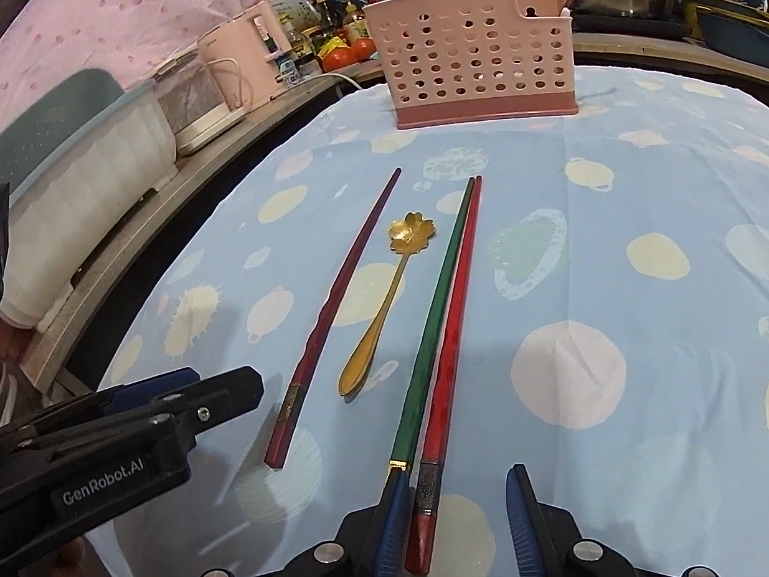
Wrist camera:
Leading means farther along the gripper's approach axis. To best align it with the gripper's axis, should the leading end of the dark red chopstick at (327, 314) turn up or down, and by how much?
turn it 45° down
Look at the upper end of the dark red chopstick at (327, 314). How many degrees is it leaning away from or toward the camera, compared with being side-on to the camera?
43° away from the camera
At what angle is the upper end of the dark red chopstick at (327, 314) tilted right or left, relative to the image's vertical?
23° right
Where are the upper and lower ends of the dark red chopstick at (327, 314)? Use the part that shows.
(400, 168) and (272, 467)
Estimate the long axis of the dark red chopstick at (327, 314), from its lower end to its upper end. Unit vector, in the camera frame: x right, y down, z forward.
(0.25, -0.71, 0.66)
